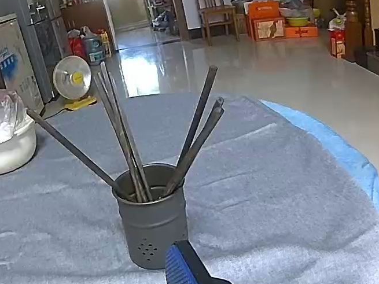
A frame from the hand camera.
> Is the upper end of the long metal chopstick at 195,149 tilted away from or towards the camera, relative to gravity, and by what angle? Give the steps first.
Ends: upper 224,100; lower 164,197
Axis, lower to upper (right, down, forward): [0.39, -0.65, -0.66]
Up: [-0.11, -0.89, -0.44]
Result: Towards by 22°
